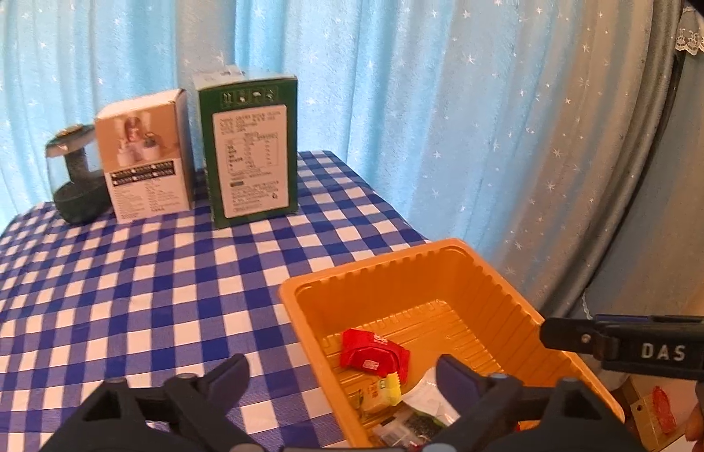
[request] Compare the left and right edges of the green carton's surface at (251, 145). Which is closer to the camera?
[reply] left
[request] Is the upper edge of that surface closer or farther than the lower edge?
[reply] closer
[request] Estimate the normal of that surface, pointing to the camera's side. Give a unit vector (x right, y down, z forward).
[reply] (0.43, 0.51, -0.75)
